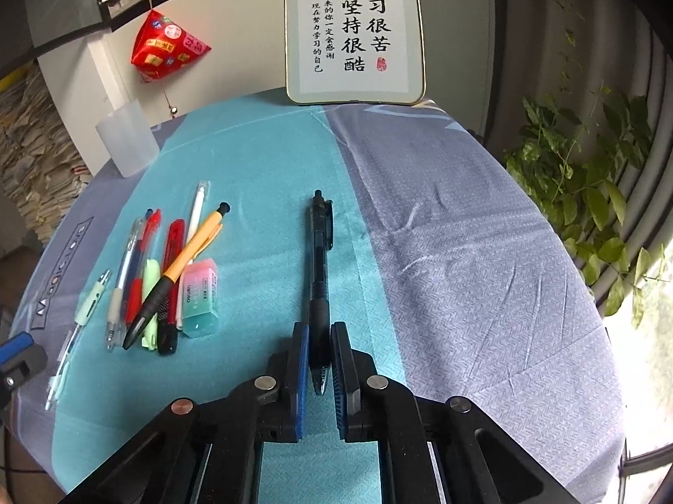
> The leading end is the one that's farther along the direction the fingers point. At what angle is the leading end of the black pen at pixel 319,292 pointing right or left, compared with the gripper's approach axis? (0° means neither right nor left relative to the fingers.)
right by 1 degree
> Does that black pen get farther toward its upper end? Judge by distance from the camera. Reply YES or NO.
YES
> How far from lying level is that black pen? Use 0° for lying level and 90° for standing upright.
2 degrees
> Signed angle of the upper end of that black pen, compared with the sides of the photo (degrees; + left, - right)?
-1
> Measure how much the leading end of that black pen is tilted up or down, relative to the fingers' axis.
up by 35 degrees
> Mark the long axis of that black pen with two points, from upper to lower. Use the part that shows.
320,190 and 318,394
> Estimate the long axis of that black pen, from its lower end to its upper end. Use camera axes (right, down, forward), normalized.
(-0.03, -0.74, 0.67)
